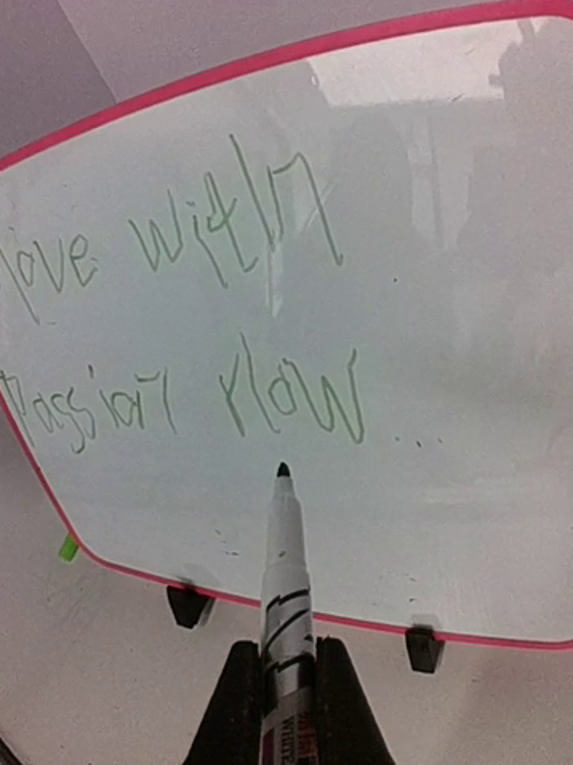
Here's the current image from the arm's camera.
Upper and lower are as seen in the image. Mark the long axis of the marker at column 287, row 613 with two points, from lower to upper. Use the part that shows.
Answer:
column 291, row 764 and column 284, row 463
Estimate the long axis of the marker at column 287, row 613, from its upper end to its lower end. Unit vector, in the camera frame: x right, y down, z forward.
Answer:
x=0.01, y=0.41, z=-0.91
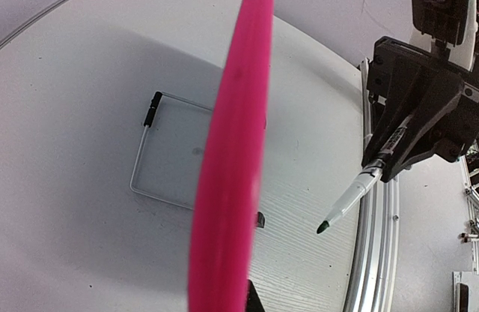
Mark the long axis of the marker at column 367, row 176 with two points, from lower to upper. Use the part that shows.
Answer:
column 318, row 233 and column 412, row 114
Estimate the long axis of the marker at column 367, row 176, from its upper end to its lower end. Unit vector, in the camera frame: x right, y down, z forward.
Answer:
x=-0.75, y=0.58, z=-0.32
